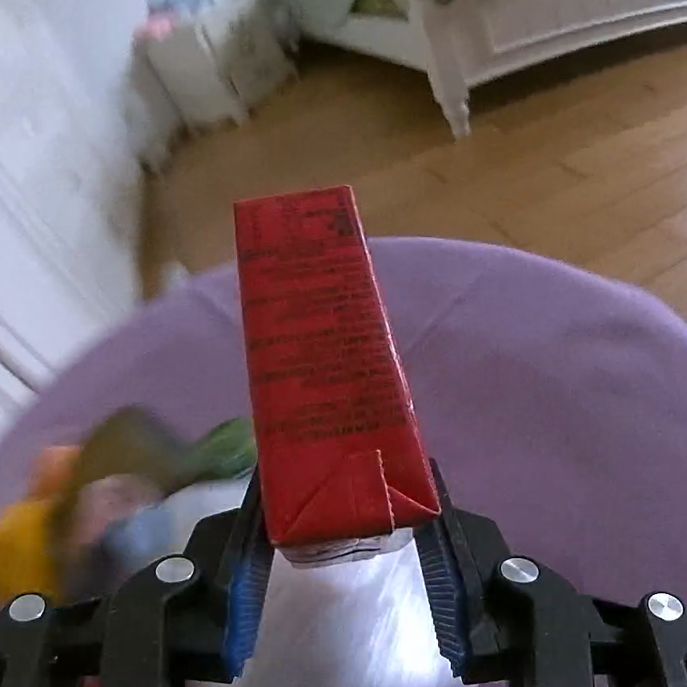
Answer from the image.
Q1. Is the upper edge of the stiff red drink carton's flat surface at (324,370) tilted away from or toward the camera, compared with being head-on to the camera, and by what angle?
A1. 25 degrees away.

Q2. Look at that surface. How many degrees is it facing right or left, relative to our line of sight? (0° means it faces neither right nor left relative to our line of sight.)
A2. 3 degrees left.

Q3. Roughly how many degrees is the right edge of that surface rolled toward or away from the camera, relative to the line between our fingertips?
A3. 2 degrees toward.

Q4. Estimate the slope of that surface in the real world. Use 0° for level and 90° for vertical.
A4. 24 degrees.

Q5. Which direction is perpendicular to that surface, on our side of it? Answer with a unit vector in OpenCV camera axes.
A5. (-0.02, -0.47, -0.88)

